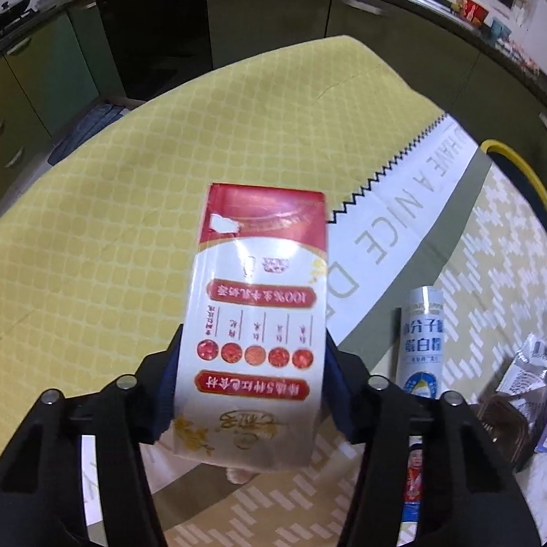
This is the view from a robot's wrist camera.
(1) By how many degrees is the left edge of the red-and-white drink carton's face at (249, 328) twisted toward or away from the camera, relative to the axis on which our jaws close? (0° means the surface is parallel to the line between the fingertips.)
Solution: 0 degrees
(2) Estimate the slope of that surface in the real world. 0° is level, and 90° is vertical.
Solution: 1 degree
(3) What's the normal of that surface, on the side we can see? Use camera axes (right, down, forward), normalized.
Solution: (0.09, -0.29, -0.95)
